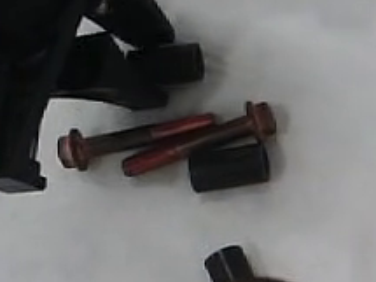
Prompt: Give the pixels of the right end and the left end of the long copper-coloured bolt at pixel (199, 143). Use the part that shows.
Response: (274, 115) and (123, 170)

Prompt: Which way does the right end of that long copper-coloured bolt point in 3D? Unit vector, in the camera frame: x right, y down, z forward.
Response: [0.90, -0.33, -0.28]

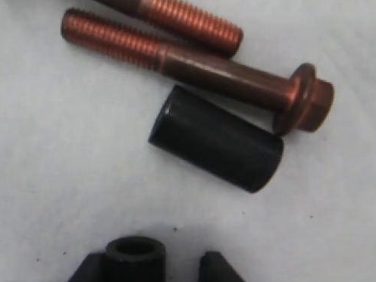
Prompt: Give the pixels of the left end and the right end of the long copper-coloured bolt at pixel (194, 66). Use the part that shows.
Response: (62, 20) and (327, 112)

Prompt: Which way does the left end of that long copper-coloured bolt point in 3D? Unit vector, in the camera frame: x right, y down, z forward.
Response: [-0.94, -0.33, -0.09]

